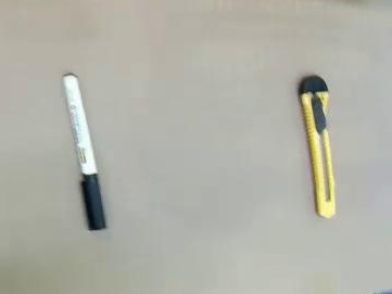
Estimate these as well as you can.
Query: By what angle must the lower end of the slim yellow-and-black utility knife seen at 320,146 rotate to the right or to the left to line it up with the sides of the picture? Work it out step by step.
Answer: Ends: lower 325,217; upper 308,76
Result: Turn it to the left by 7 degrees.
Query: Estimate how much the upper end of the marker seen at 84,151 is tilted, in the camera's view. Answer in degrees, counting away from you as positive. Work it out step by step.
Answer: Ends: upper 69,73; lower 98,230
Axis, lower to upper (right, down, forward): x=-0.17, y=-0.98, z=0.05
Result: 5
